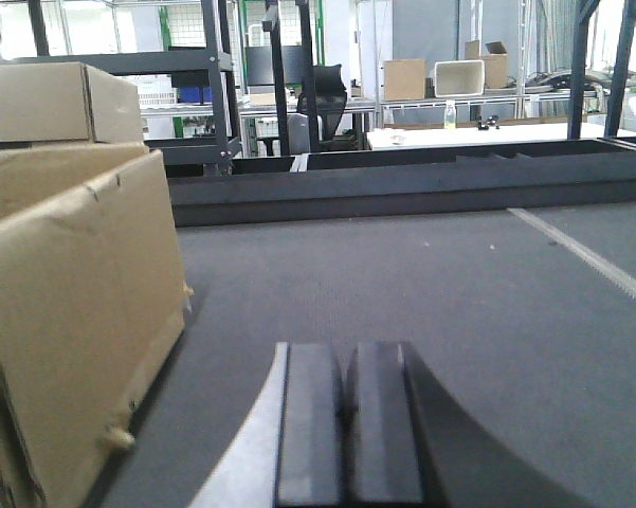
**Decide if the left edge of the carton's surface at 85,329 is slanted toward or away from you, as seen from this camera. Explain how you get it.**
Normal (right, down, forward): x=1.00, y=-0.05, z=-0.02
Result: toward

